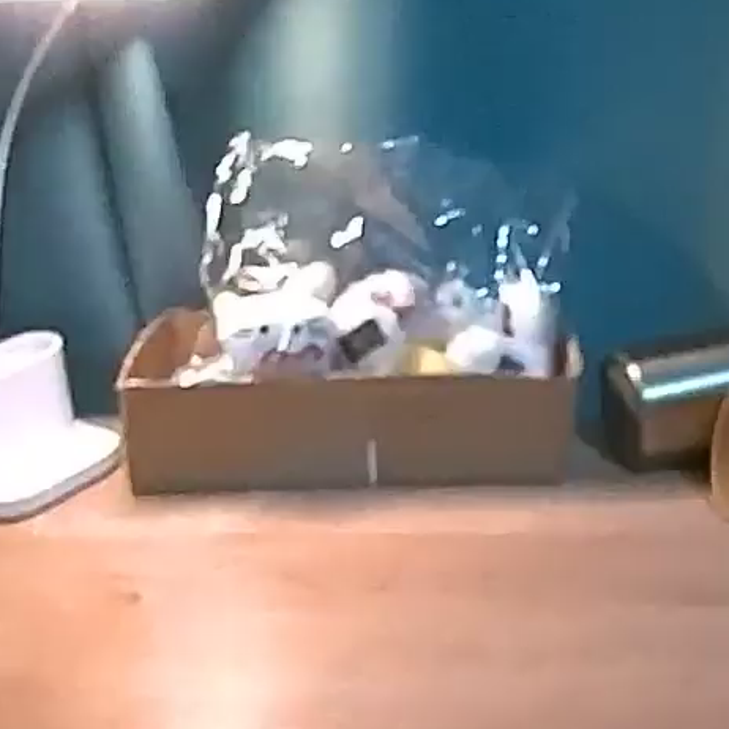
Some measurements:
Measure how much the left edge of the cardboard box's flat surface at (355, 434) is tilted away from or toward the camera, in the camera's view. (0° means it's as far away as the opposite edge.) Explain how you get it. Normal (right, down, forward): [-0.04, 0.37, -0.93]
Result: 3 degrees away
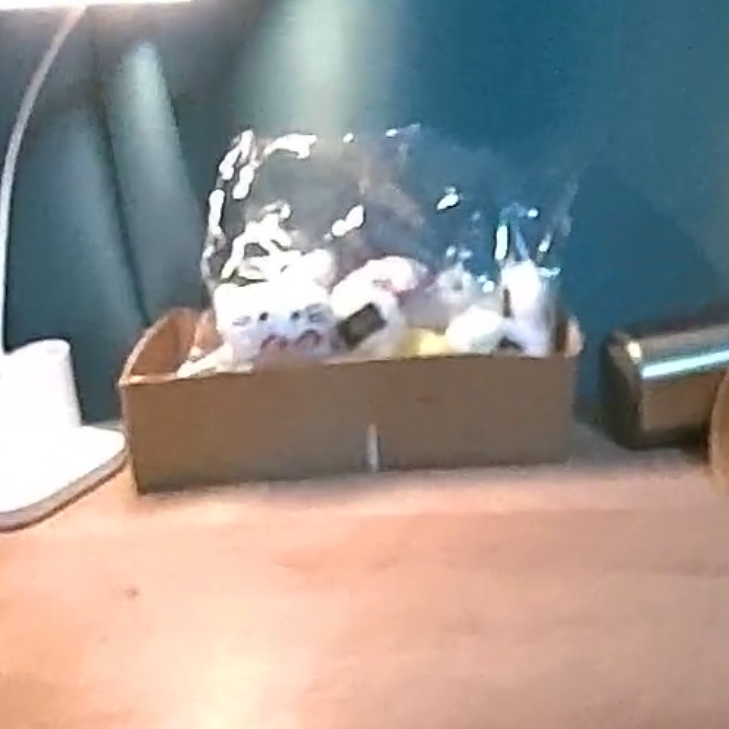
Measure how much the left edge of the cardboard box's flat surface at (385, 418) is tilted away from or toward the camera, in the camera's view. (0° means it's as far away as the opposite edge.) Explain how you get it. Normal (right, down, forward): [-0.05, 0.36, -0.93]
Result: 1 degree away
